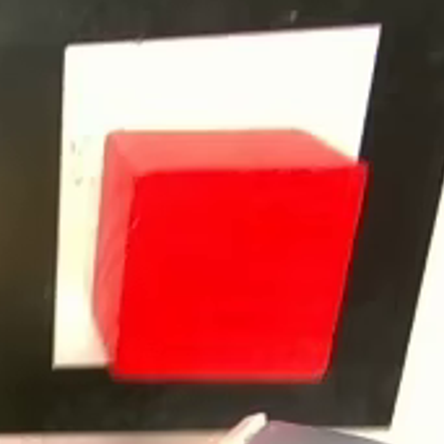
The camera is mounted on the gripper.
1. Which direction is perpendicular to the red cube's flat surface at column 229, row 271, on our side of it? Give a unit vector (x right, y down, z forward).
x=0.21, y=0.26, z=-0.94
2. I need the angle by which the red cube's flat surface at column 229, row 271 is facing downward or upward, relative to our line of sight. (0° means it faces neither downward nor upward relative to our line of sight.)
18° downward
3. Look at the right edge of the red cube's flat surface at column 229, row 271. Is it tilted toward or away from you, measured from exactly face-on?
away from me
